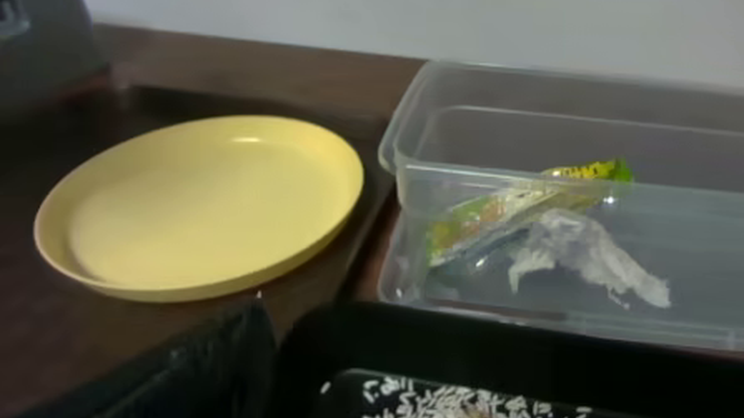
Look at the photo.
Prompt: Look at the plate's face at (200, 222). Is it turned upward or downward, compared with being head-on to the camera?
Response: Upward.

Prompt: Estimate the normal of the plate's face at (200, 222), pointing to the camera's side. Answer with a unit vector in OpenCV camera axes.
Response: (-0.07, -0.78, -0.63)

